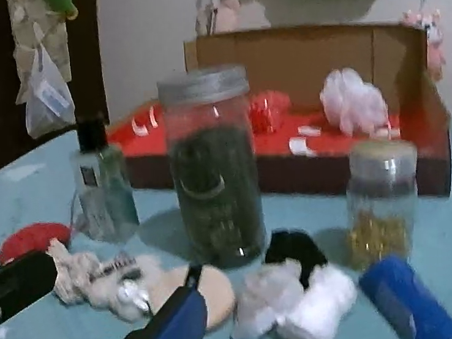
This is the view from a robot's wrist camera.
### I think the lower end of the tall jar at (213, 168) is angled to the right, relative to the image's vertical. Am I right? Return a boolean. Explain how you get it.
Ends: lower (231, 267); upper (202, 68)
Result: true

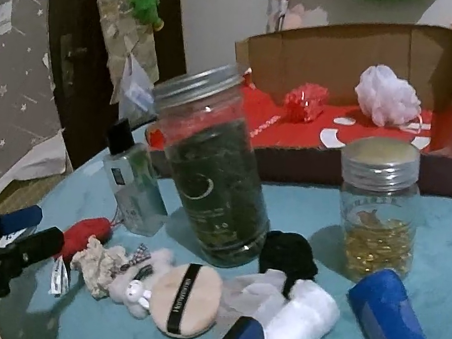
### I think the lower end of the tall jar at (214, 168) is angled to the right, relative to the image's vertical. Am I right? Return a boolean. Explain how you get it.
Ends: lower (245, 263); upper (194, 71)
Result: true

